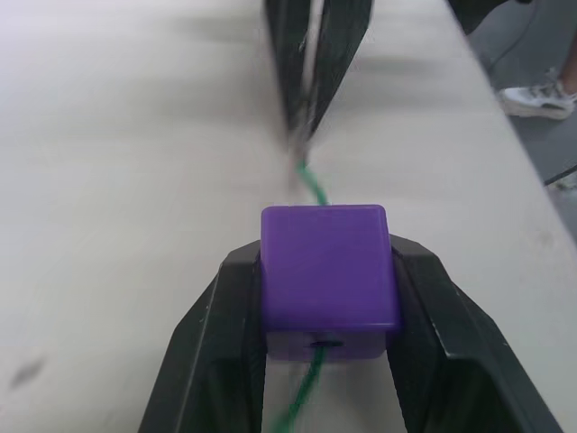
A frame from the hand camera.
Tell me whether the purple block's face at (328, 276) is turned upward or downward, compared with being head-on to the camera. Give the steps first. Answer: Normal (right, down, forward): (-0.05, -0.46, -0.89)
Result: up
